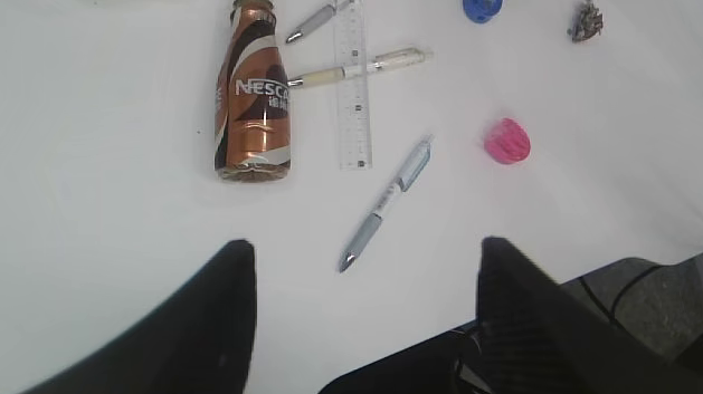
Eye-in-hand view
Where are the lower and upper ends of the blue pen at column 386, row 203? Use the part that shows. column 338, row 270 and column 434, row 137
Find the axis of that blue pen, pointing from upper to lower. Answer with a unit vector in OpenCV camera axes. (-0.58, 0.76, -0.30)
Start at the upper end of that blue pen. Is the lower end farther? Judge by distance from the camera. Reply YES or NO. NO
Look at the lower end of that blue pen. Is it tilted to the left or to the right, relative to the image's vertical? left
